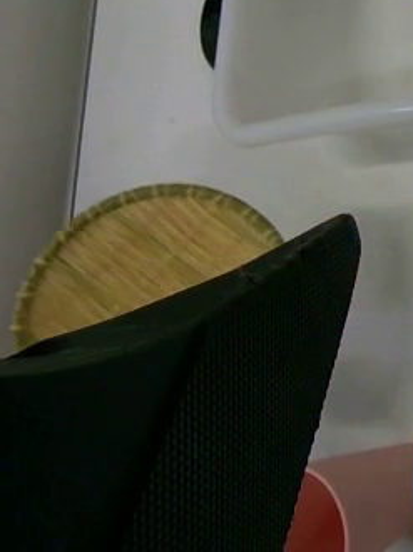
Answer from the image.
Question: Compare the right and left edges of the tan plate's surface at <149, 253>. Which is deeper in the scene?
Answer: The left edge.

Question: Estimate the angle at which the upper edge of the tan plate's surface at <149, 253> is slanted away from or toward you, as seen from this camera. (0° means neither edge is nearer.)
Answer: Toward me by 1 degree.

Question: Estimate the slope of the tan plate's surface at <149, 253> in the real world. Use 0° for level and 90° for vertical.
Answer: 31 degrees.

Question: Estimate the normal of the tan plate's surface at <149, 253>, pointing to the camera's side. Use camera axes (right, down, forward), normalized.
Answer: [-0.33, 0.05, -0.94]

